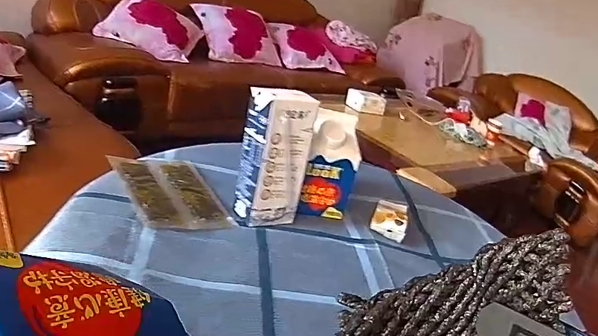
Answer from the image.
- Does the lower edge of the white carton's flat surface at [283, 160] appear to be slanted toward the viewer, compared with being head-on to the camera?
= No.
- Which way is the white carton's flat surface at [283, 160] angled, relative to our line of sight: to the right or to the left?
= Right.
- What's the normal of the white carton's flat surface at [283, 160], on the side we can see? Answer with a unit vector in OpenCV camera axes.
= [0.53, 0.41, -0.74]
